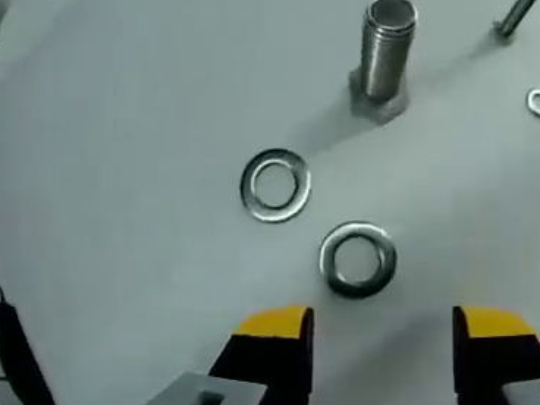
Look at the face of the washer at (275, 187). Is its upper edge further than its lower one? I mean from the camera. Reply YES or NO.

YES

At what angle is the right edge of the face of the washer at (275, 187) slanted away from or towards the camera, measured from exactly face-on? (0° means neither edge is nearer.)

15 deg towards

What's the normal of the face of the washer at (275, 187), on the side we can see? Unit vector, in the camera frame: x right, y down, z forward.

(-0.28, -0.14, -0.95)

